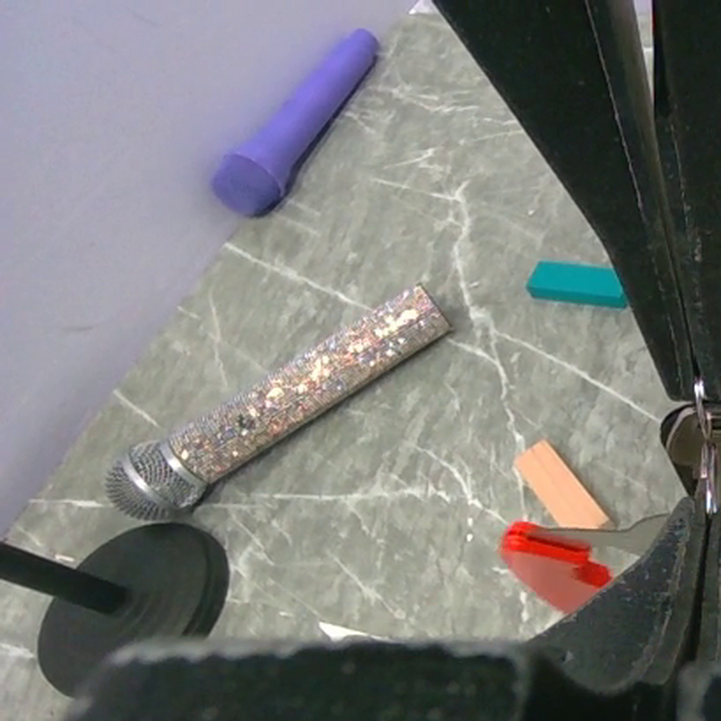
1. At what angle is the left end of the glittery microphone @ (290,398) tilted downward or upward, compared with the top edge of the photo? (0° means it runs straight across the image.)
32 degrees down
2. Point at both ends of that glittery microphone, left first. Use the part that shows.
(118,507) and (435,305)
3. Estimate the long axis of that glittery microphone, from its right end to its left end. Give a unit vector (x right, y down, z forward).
(-0.81, 0.58, 0.06)
